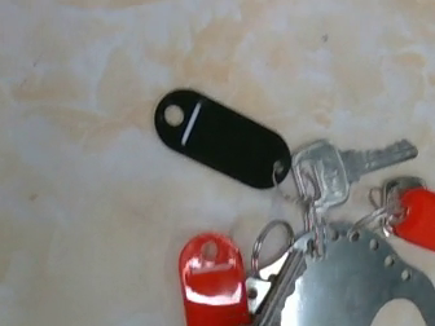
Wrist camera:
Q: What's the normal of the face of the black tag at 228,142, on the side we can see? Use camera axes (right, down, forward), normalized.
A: [0.17, -0.13, -0.98]
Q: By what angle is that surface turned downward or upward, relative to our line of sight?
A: 9 degrees up.
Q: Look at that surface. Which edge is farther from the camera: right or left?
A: Right.
